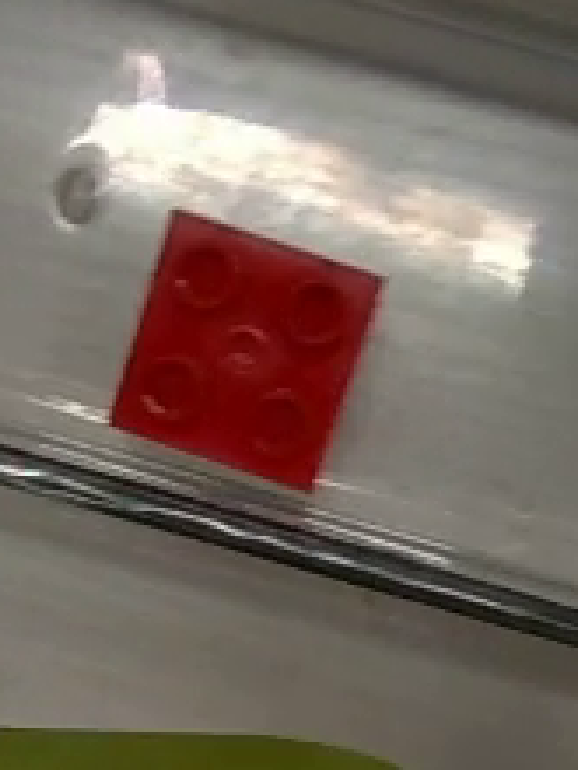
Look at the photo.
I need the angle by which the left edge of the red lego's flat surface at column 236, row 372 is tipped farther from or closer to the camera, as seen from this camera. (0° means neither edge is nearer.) 0 degrees.
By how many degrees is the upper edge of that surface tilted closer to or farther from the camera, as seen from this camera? 2 degrees farther.
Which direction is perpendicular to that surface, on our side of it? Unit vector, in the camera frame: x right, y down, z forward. [0.05, -0.02, -1.00]
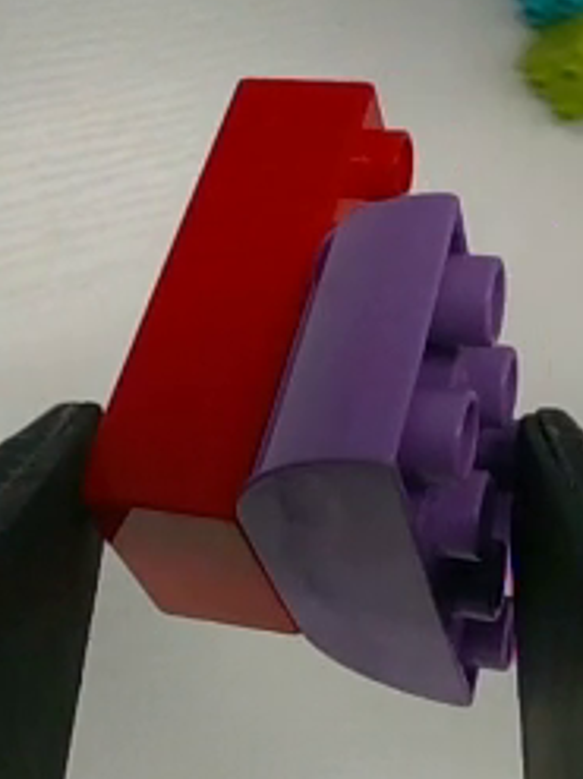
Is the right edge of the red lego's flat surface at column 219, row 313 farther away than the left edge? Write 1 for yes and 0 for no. 0
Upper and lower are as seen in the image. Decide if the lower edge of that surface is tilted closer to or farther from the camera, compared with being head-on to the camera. Closer.
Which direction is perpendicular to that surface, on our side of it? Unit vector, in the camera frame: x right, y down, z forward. [-0.25, -0.53, -0.81]
